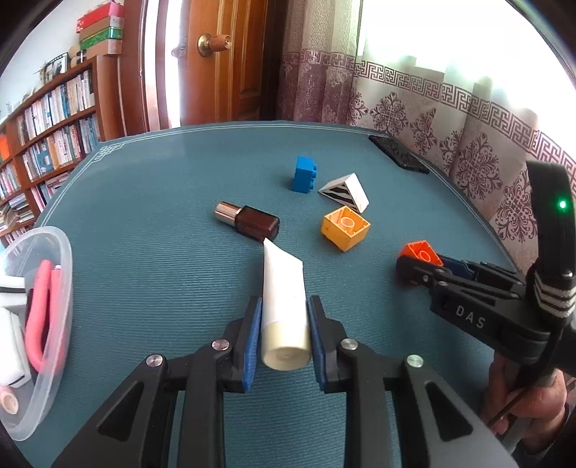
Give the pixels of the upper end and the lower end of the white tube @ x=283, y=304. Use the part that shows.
x=279, y=237 and x=288, y=371

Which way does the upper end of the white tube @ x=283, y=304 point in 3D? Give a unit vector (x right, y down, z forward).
[-0.07, -0.63, 0.77]

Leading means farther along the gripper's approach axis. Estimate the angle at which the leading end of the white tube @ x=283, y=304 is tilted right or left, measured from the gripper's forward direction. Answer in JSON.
{"direction": "left", "degrees": 4}

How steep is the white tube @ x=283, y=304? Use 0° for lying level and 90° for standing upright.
5 degrees

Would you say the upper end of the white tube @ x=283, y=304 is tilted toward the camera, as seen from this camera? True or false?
false

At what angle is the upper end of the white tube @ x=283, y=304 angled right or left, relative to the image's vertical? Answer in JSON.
{"direction": "left", "degrees": 4}

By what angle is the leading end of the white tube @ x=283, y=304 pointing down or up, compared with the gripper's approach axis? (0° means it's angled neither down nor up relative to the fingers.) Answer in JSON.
{"direction": "up", "degrees": 27}

